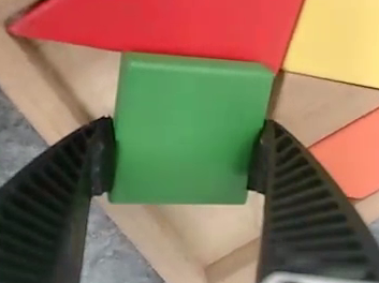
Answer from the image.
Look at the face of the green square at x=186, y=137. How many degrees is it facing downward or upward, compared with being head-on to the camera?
30° down

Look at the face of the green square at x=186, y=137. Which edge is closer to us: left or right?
left

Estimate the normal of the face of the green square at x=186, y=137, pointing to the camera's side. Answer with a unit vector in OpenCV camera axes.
x=0.18, y=0.50, z=-0.85

